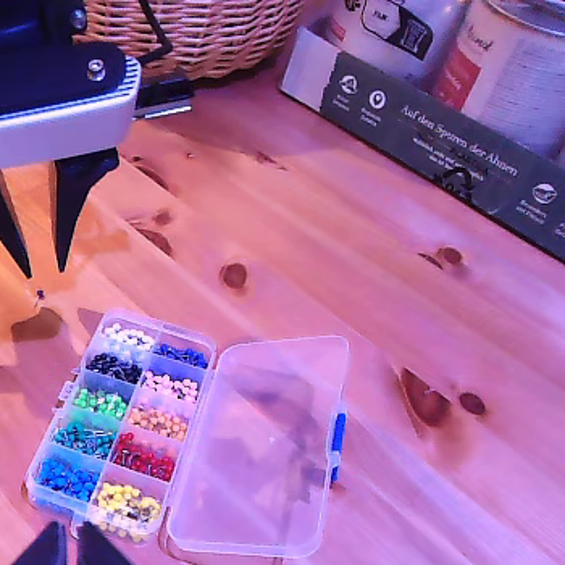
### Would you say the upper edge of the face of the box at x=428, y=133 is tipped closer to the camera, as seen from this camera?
yes

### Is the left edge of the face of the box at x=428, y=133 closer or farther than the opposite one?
farther

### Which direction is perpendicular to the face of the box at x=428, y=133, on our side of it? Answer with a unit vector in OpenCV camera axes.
(-0.63, 0.35, -0.70)

